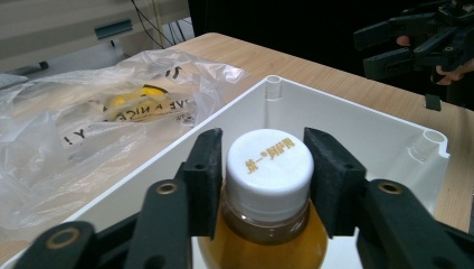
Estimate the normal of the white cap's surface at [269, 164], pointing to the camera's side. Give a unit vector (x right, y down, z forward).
[0.02, -0.75, -0.66]
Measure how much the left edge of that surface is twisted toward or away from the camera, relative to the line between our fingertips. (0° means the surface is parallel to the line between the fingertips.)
1 degree toward
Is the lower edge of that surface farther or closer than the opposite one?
Closer
